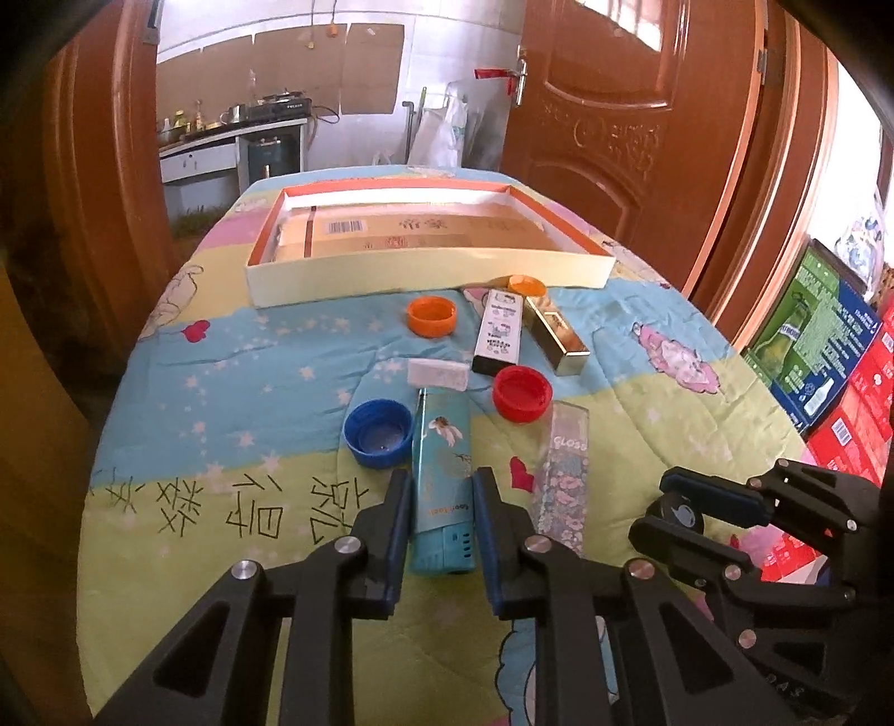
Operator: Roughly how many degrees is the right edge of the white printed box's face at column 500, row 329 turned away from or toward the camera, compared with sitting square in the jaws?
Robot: Away by 4 degrees.
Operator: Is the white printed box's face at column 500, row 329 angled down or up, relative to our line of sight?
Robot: Up.
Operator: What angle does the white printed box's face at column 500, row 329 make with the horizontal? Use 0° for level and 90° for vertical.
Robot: 2 degrees.
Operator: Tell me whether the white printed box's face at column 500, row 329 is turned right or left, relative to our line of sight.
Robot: Right.
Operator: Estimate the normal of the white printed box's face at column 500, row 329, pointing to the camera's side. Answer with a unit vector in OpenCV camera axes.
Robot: x=0.09, y=-0.73, z=-0.67
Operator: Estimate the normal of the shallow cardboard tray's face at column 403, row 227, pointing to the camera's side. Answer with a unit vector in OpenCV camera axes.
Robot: x=0.12, y=-0.74, z=-0.67
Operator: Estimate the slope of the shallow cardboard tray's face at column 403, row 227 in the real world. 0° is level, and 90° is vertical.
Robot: 1 degree.
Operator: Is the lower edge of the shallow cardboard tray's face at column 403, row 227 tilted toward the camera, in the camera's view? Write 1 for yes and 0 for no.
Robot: 1
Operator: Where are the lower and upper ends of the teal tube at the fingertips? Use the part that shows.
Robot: column 442, row 575 and column 442, row 387
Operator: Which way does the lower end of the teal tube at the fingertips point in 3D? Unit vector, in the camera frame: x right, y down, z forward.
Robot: x=0.01, y=0.75, z=-0.67
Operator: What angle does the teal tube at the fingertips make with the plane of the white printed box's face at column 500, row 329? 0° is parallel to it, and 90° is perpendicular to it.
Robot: 6 degrees.
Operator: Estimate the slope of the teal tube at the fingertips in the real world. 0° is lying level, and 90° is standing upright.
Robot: 5 degrees.
